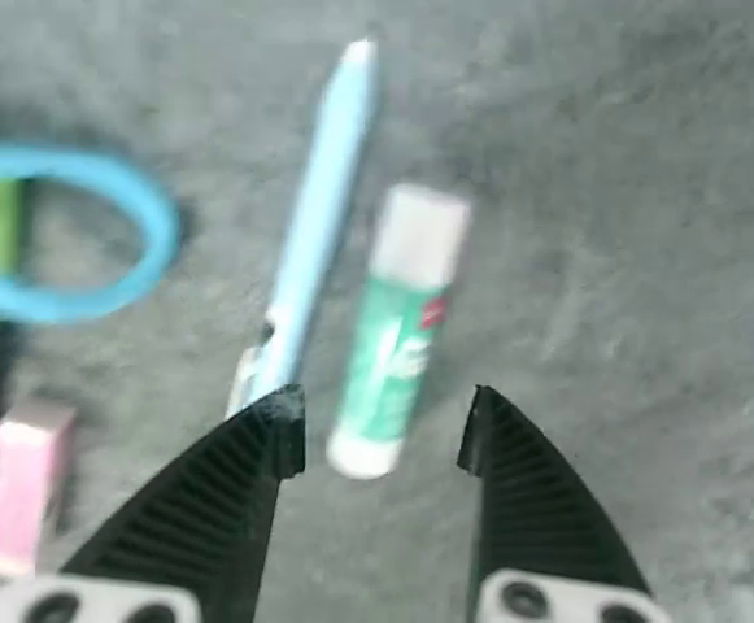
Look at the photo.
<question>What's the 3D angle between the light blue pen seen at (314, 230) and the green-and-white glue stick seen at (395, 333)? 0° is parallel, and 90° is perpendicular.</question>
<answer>4 deg</answer>
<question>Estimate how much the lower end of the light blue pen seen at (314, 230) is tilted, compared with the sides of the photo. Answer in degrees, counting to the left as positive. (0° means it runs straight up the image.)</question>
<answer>15</answer>
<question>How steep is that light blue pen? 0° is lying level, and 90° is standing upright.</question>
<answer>3 deg</answer>
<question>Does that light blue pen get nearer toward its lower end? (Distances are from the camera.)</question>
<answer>no</answer>
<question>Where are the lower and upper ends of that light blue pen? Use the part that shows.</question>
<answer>(265, 407) and (366, 37)</answer>
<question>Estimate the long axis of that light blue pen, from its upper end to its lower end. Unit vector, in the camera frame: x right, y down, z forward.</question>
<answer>(-0.29, 0.91, 0.30)</answer>
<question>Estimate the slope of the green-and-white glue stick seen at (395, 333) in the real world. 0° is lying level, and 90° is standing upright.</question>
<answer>3 deg</answer>
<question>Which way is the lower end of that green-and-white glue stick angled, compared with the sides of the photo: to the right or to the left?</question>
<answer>left</answer>
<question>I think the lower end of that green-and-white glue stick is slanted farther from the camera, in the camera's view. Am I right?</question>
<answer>yes</answer>
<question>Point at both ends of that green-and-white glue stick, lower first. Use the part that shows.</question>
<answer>(357, 479) and (431, 189)</answer>
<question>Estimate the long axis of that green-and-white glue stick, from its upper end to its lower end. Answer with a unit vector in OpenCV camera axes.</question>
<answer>(-0.23, 0.93, 0.29)</answer>
